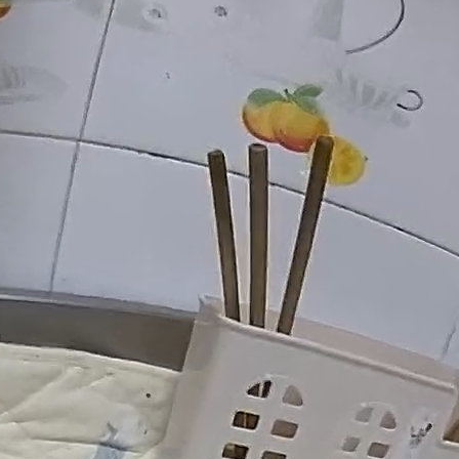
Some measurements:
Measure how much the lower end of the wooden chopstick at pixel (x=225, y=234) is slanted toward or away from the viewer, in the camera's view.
Away by 28°

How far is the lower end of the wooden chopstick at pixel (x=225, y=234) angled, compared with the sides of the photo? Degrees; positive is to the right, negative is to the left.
6

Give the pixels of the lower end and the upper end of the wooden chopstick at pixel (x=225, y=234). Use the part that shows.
(x=233, y=320) and (x=216, y=149)

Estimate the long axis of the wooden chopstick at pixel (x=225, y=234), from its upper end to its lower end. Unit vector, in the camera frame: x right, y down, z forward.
(0.06, 0.89, 0.46)

